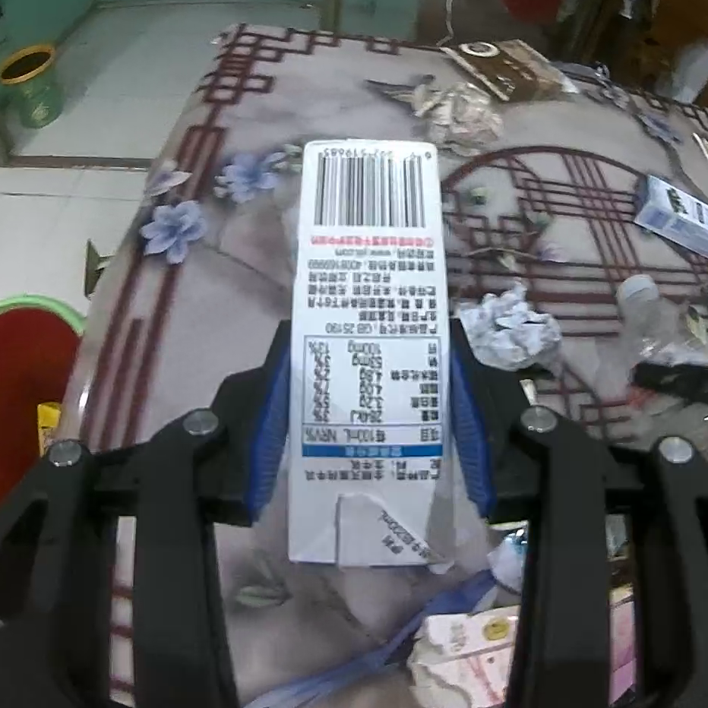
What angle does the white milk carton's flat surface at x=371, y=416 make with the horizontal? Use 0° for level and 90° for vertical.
21°

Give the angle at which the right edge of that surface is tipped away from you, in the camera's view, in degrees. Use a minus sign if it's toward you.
3

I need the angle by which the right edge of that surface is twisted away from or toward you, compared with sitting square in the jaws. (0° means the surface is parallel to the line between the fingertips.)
Away by 2°

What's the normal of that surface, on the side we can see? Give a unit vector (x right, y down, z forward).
[0.01, -0.09, -1.00]

